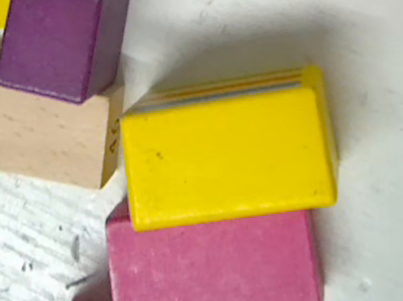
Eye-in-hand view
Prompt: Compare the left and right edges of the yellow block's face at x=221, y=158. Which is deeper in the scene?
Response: Left

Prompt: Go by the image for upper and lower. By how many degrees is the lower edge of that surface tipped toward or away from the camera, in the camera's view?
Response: 18 degrees away

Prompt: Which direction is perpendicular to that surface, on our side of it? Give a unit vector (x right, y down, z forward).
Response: (-0.21, 0.29, -0.93)

